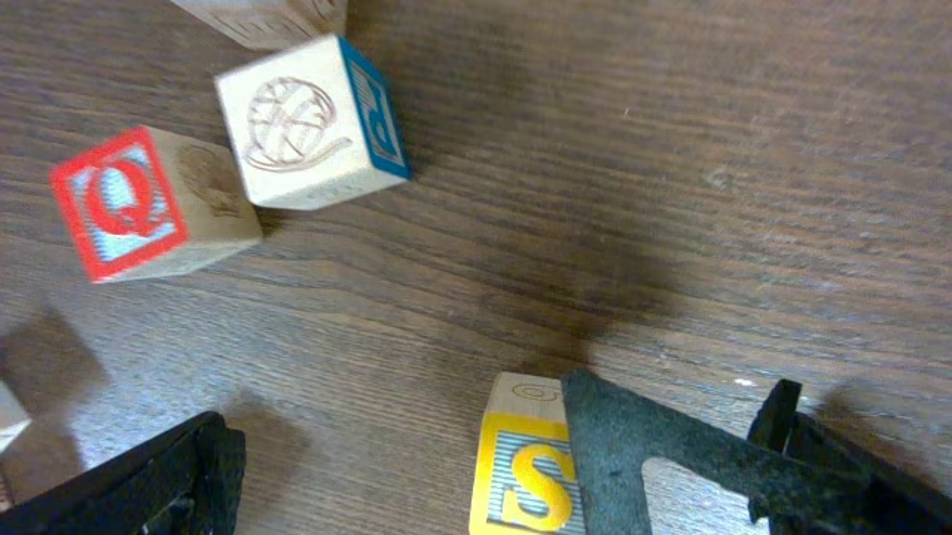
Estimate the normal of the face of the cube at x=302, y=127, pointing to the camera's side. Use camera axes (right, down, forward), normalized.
[-0.14, 0.10, -0.99]
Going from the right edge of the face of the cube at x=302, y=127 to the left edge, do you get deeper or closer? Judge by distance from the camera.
deeper
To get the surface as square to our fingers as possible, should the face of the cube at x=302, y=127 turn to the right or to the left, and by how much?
turn it right by 8 degrees
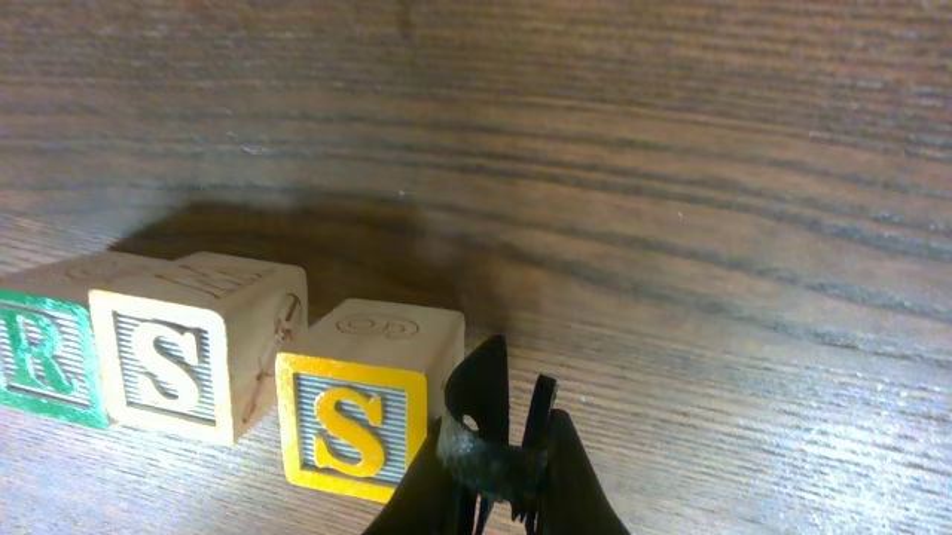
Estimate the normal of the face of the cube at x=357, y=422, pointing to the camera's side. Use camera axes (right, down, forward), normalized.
[-0.17, 0.27, -0.95]
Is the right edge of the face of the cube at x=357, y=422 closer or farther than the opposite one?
closer
